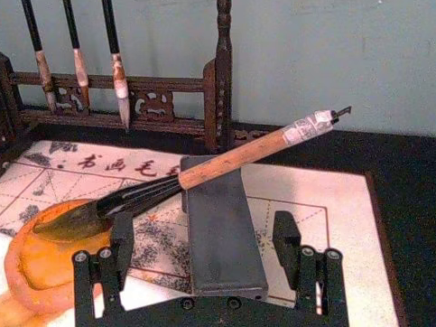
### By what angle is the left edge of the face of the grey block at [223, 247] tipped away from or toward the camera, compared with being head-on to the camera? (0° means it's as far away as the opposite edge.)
Away by 4 degrees.

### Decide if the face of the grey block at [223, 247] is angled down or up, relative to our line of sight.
Up.

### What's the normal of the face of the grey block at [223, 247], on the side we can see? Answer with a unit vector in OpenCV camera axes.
x=-0.07, y=-0.81, z=-0.58

